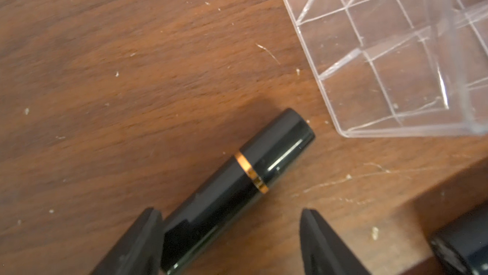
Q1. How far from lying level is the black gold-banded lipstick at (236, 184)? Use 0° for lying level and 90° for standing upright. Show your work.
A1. Ends: left (158, 261); right (302, 119)
Axis, right to left (right, down, forward): [-0.76, 0.65, -0.11]
Up: [0.06, -0.01, -1.00]
Result: 3 degrees

